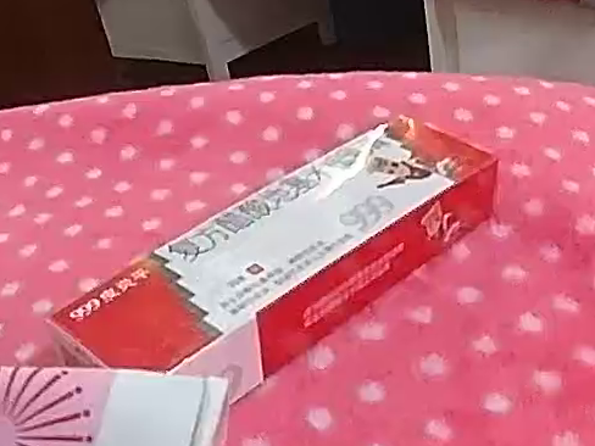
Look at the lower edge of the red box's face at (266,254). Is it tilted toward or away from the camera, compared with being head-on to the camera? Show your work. Normal (right, down, forward): x=-0.08, y=-0.82, z=-0.57
Result: Toward
